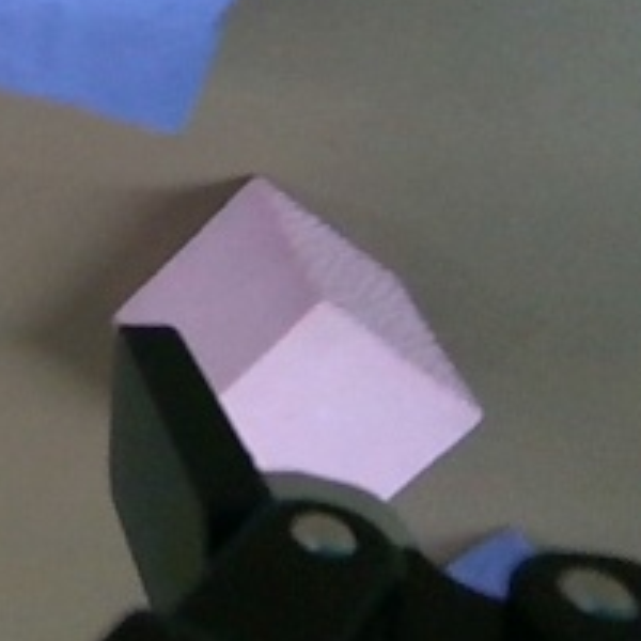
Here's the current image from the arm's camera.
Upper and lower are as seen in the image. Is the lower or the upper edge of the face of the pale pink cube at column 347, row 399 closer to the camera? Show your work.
Normal (right, down, forward): [0.29, 0.58, -0.76]
Result: the upper edge

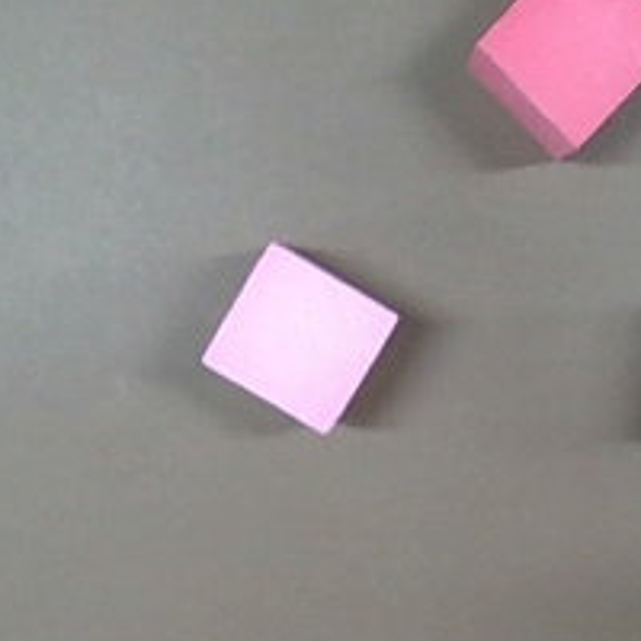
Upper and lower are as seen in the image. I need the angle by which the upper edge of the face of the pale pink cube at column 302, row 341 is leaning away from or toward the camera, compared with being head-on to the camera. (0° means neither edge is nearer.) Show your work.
Normal (right, down, forward): [-0.05, 0.02, -1.00]
Result: toward the camera by 2°

